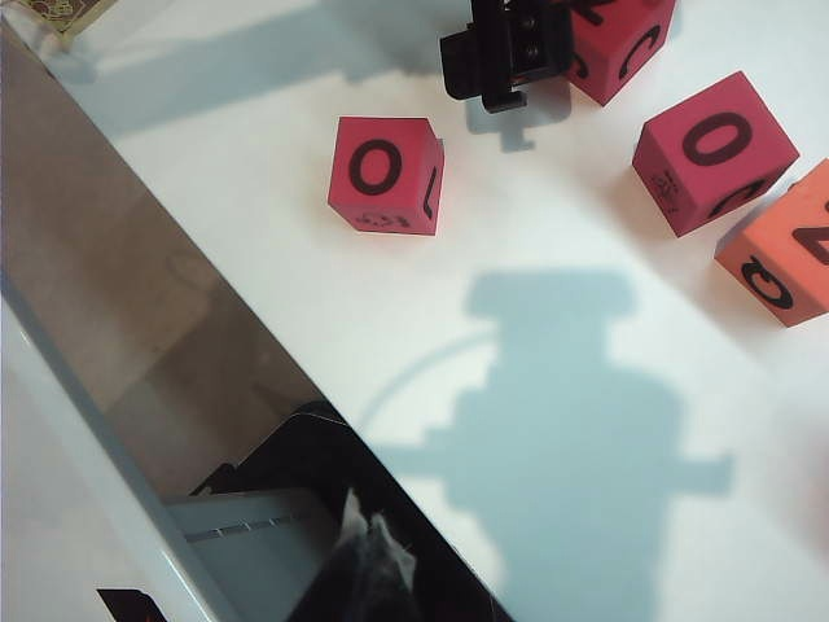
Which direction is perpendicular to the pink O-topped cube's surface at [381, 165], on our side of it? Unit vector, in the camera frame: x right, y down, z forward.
x=-0.23, y=-0.15, z=-0.96
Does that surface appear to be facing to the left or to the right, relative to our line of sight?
Left
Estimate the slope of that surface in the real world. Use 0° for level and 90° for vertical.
1 degree
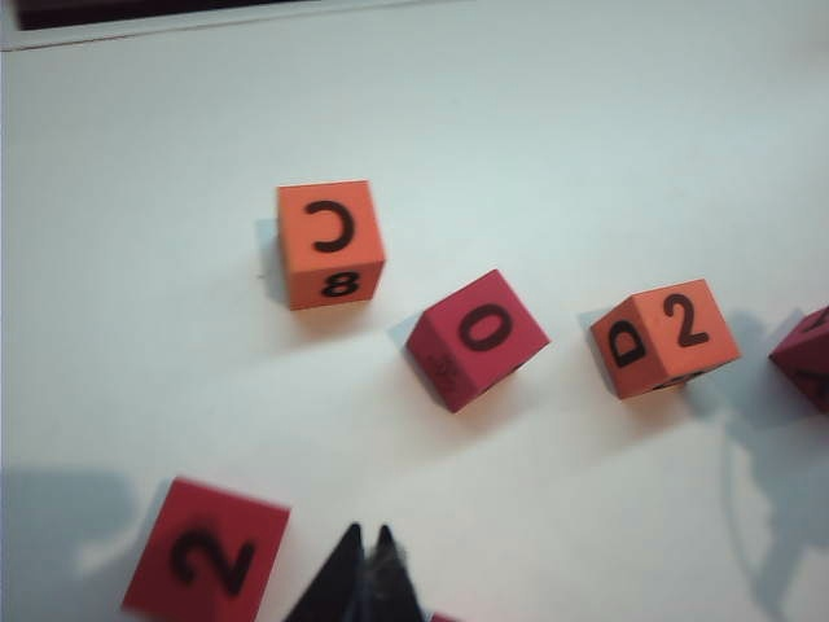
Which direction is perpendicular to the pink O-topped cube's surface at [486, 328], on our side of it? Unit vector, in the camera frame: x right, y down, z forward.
x=0.20, y=-0.38, z=-0.90
